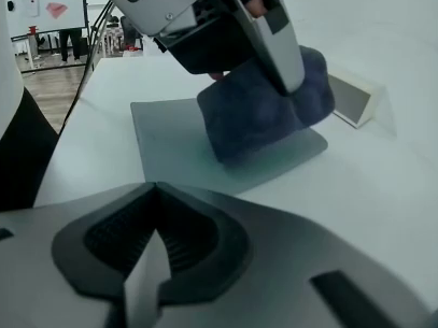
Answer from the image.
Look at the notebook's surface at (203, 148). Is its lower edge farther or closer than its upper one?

closer

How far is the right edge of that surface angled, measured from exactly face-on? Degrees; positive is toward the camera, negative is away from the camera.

-14

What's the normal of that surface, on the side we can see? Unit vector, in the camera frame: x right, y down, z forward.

x=0.23, y=-0.64, z=-0.74

